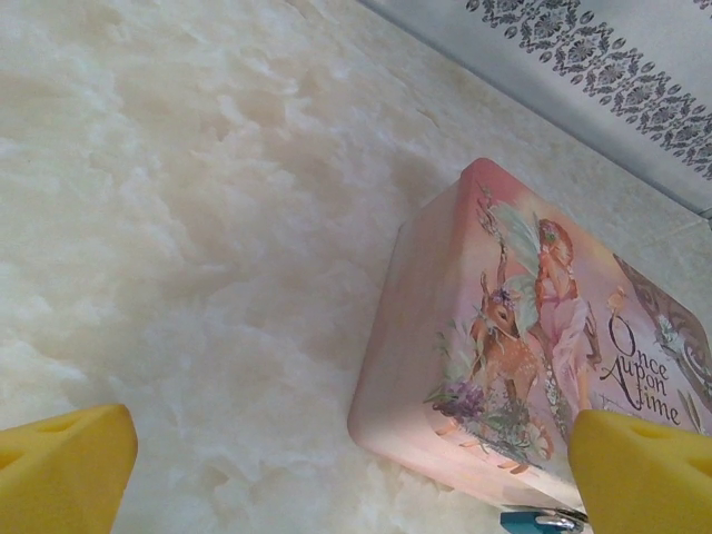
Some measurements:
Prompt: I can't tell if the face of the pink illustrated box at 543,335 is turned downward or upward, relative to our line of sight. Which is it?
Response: up

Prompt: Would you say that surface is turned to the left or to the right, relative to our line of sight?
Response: right

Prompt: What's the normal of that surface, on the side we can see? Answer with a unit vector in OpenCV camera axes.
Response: (0.51, -0.40, -0.76)

